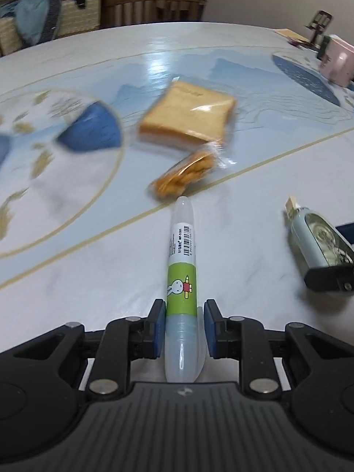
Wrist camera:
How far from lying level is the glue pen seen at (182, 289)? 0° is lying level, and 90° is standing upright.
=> 11°
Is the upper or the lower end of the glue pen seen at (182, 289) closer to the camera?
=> the lower end
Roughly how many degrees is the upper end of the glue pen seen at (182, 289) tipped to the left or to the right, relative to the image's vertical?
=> 0°
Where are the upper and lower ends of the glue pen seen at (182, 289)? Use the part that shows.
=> (182, 196) and (182, 382)
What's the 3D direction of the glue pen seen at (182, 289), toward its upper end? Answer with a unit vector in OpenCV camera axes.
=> (0.01, -0.75, 0.66)
